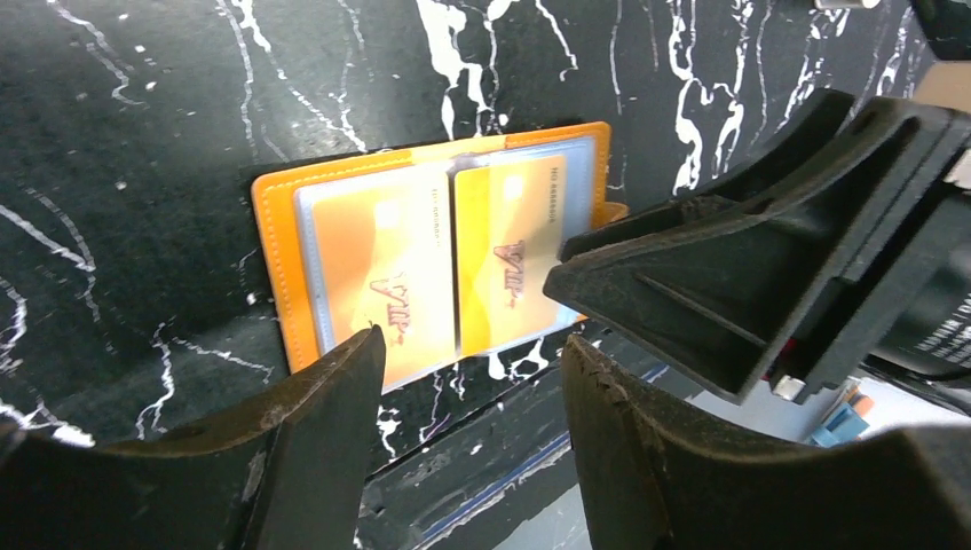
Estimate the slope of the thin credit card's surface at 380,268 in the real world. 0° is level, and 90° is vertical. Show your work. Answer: Normal (right, down, forward): (0.53, 0.36, -0.76)
Up: (0.57, 0.38, -0.73)
Result: 3°.
